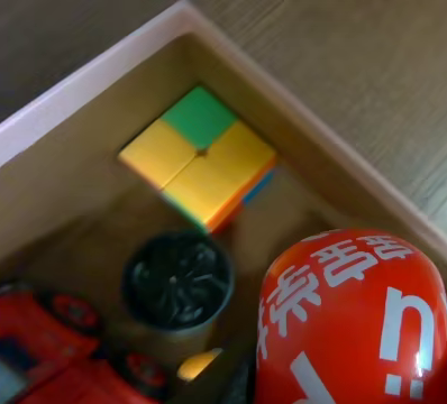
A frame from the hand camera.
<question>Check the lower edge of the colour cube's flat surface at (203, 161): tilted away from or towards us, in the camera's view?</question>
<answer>Towards us.</answer>
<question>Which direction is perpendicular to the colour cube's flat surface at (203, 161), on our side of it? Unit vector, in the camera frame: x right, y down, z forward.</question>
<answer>(-0.06, -0.18, -0.98)</answer>
